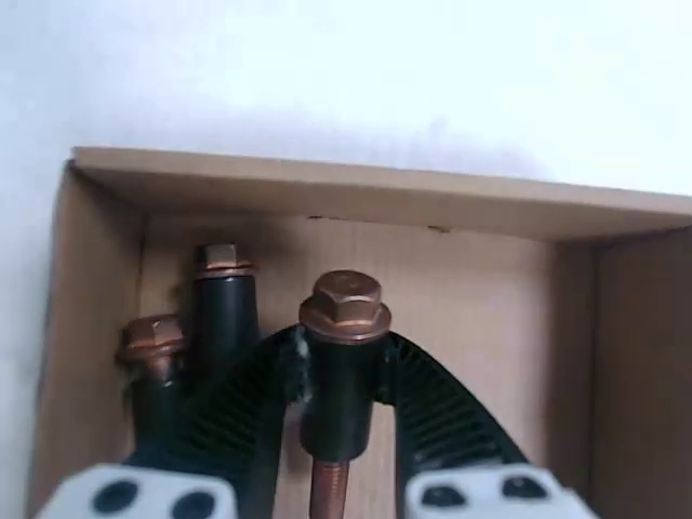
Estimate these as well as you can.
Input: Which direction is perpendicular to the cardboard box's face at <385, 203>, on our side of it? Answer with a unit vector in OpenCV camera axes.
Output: [-0.06, 0.99, -0.09]
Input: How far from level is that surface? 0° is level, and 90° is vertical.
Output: 88°
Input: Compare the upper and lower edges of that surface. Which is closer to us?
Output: upper
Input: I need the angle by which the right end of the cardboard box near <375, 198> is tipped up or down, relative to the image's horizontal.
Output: 5° down
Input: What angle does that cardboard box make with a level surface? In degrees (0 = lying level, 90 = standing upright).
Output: 1°
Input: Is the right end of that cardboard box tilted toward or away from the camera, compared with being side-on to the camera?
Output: away
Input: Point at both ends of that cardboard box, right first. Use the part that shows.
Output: <691, 224> and <71, 172>
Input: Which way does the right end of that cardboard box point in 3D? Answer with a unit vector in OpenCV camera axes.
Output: [0.99, 0.07, 0.09]
